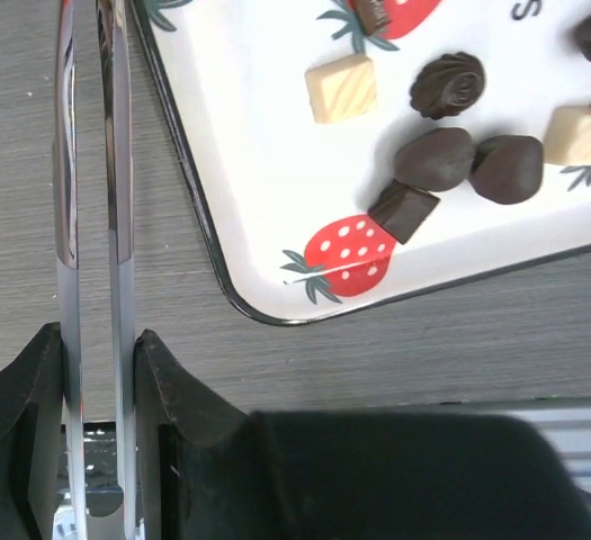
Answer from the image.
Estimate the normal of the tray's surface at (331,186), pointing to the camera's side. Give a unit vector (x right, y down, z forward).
(0.25, 0.44, -0.86)
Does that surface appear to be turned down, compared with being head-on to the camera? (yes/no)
yes
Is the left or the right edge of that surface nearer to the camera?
left
